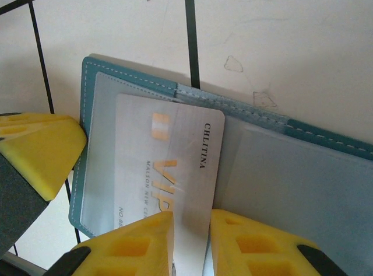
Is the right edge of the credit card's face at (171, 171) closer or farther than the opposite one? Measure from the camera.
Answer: Closer.
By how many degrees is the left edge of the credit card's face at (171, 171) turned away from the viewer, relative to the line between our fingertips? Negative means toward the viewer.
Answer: 28
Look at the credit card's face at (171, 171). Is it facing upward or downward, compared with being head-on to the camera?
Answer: Down.
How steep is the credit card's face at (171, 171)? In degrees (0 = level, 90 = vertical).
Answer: 4 deg.
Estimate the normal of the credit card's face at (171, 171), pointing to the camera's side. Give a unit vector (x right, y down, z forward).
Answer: (-0.48, 0.16, -0.87)
